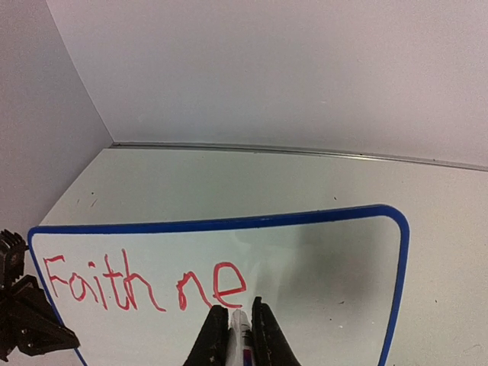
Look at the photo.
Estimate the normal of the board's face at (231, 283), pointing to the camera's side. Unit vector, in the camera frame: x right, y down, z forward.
x=-0.13, y=0.21, z=-0.97
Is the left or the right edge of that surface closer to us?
right
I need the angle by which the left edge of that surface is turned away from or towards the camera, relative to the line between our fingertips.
away by 9°
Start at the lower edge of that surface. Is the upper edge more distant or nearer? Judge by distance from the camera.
nearer
